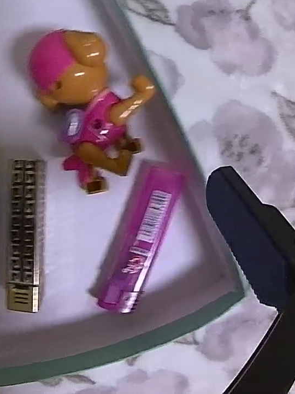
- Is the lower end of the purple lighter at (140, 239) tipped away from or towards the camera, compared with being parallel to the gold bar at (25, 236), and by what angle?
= Towards the camera by 1 degree
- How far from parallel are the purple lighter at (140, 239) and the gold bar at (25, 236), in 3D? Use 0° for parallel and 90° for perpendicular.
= 16 degrees
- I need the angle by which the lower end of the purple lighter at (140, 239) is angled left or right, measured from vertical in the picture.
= Left by 20 degrees
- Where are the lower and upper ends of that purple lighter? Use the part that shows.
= (111, 312) and (164, 163)
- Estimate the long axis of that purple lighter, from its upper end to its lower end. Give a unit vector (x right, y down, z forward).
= [-0.28, 0.96, 0.00]
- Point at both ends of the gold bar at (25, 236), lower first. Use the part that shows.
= (21, 312) and (30, 159)
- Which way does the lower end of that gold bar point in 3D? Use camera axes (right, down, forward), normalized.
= [-0.01, 1.00, 0.03]
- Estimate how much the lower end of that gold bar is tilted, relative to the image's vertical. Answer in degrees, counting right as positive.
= -3
